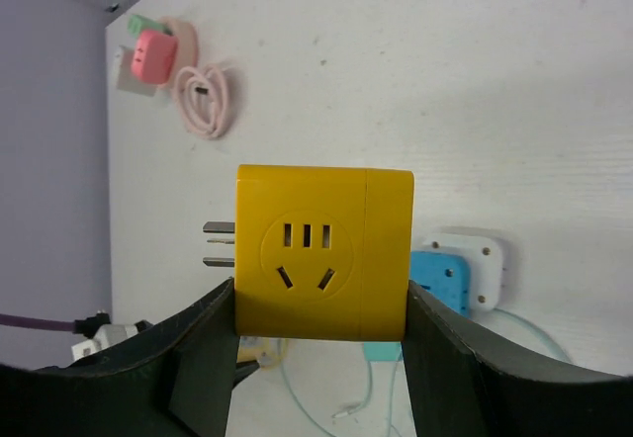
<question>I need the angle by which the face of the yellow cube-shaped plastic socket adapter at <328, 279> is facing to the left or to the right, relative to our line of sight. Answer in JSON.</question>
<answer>{"direction": "left", "degrees": 3}</answer>
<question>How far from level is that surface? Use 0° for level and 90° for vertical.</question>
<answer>38°</answer>
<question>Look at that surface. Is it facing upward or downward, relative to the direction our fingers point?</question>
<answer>up</answer>
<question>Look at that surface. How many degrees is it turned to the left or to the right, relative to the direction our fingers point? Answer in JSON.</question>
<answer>{"direction": "left", "degrees": 4}</answer>
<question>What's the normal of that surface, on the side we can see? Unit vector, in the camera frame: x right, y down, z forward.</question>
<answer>[-0.08, 0.07, -0.99]</answer>
